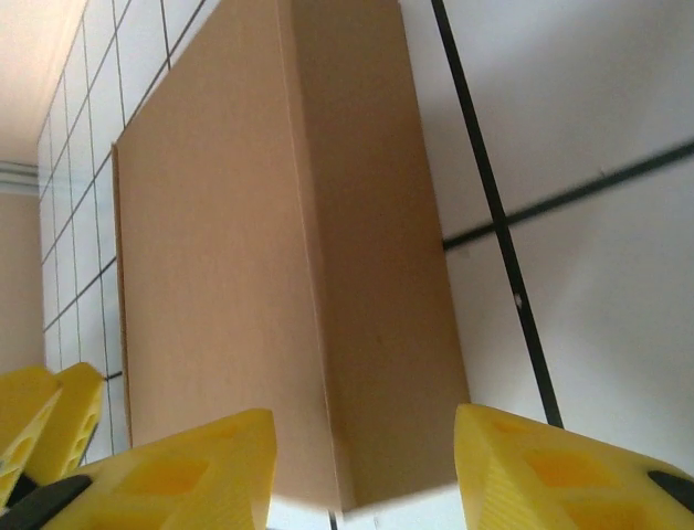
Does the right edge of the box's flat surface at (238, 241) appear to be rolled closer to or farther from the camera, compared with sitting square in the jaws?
closer
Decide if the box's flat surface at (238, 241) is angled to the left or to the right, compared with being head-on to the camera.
left
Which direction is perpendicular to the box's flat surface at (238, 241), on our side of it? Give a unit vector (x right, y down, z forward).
x=-0.73, y=-0.02, z=-0.68
